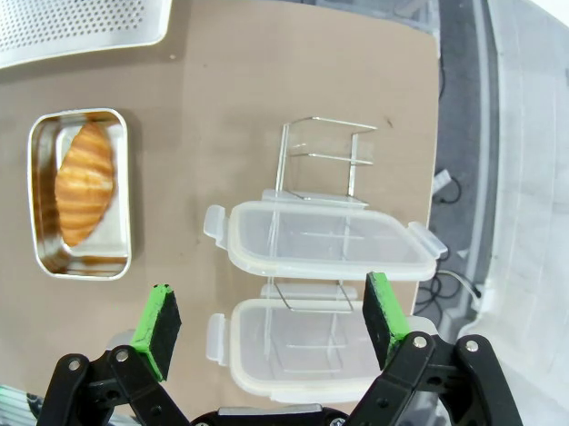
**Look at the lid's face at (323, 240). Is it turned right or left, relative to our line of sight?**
Right

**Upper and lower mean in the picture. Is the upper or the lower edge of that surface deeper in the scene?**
Upper

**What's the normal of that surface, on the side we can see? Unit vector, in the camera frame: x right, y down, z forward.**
(0.14, -0.93, -0.35)

